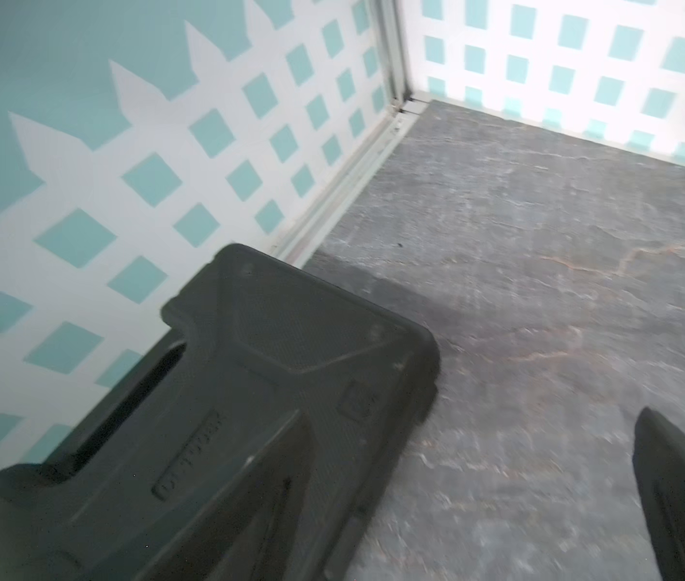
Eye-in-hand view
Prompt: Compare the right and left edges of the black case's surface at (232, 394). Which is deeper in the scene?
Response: left

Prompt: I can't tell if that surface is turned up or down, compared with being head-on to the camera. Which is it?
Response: up

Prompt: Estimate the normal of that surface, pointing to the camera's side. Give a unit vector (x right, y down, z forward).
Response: (-0.28, -0.58, -0.77)

